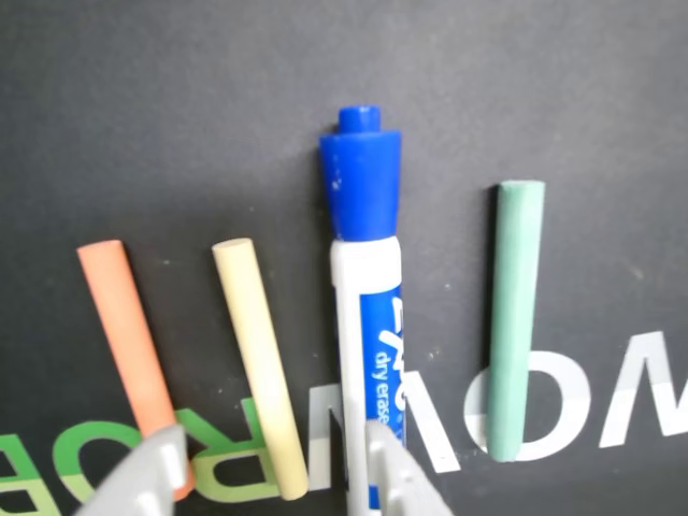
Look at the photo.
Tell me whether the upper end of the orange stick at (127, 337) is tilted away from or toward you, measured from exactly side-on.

toward me

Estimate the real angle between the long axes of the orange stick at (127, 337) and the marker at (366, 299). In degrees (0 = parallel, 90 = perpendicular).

5 degrees

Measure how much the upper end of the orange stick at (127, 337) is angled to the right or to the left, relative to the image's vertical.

17 degrees to the left

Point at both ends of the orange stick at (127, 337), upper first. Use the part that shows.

(98, 243) and (157, 432)

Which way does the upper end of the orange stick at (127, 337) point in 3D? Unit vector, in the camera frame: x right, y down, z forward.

[-0.11, -0.96, -0.27]

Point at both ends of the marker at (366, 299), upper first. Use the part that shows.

(366, 105) and (367, 515)

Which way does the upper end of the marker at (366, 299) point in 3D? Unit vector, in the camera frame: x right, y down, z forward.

[-0.02, -0.96, -0.28]

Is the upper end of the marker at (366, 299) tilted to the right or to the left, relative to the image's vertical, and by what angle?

0 degrees

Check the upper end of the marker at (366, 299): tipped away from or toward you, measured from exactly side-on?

toward me

